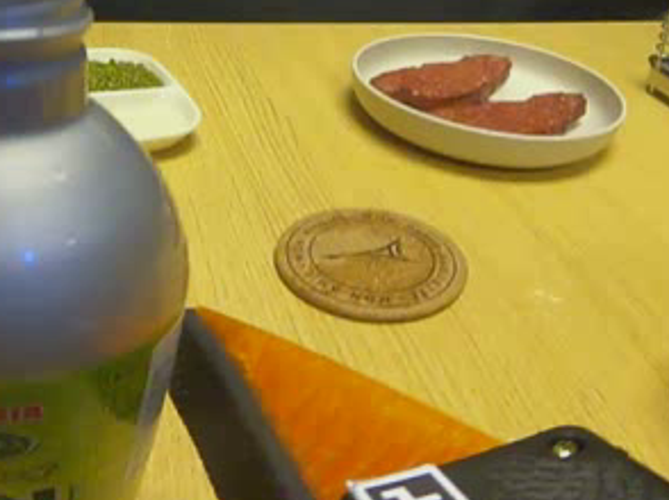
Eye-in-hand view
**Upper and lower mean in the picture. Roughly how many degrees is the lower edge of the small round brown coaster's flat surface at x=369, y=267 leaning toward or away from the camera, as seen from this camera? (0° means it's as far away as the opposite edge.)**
49° toward

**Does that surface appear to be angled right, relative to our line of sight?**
yes

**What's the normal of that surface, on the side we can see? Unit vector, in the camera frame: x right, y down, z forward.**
[0.15, -0.77, -0.63]

